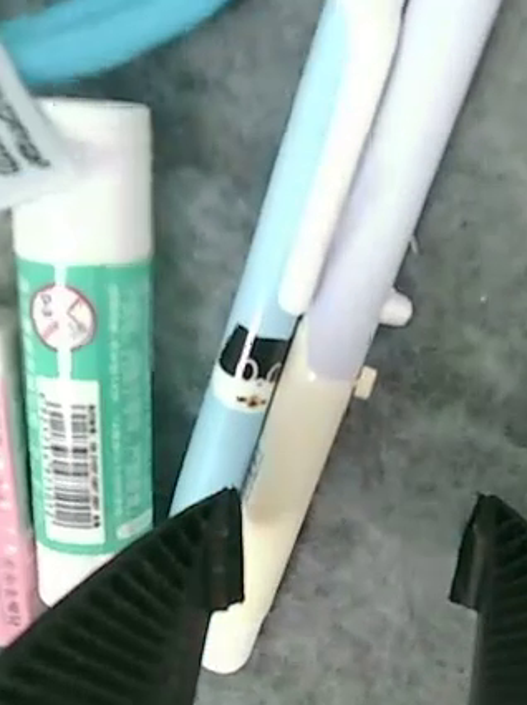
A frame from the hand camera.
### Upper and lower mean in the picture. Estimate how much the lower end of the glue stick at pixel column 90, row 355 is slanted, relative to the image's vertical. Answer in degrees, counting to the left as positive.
1

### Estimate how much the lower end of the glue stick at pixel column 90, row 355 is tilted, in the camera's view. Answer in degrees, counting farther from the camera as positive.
17

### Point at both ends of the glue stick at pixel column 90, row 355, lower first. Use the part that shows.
column 85, row 603 and column 94, row 98

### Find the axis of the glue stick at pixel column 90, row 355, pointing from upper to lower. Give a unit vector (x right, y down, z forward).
x=-0.09, y=0.97, z=0.25

